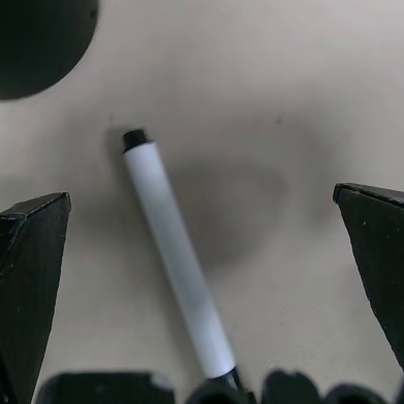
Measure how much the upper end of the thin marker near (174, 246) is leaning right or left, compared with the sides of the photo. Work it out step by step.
Ends: upper (133, 130); lower (221, 376)
Result: 20 deg left.
